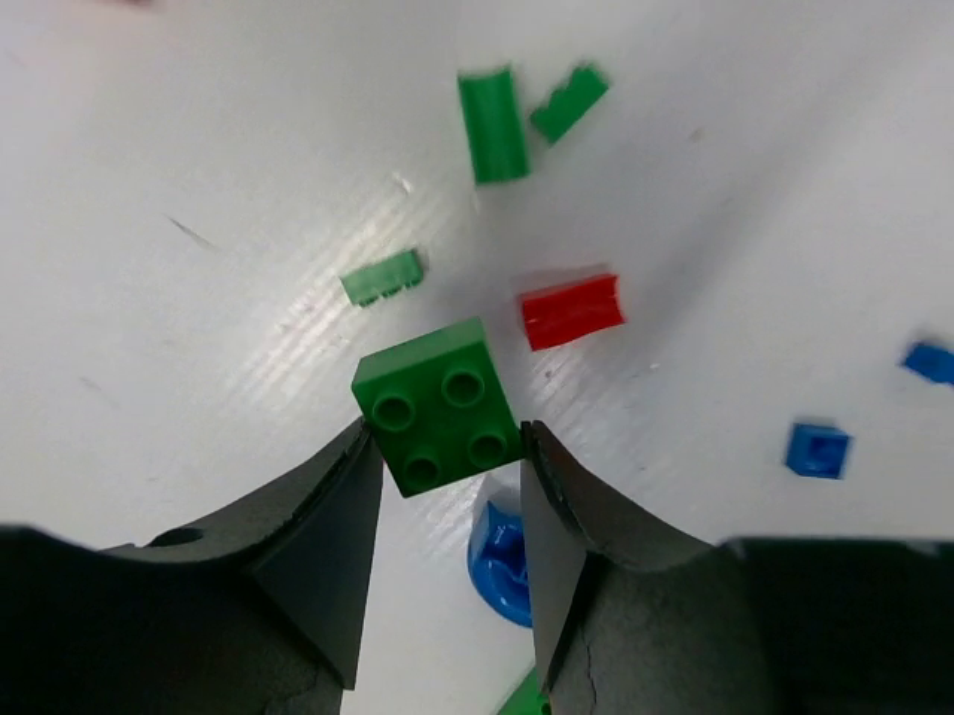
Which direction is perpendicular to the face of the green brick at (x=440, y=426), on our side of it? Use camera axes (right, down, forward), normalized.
(0.02, 0.27, -0.96)
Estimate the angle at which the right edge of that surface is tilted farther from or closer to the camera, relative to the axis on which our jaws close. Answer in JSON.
{"direction": "farther", "degrees": 1}
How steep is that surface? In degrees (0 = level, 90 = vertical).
3°.
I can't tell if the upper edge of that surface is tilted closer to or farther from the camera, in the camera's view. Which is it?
Closer.
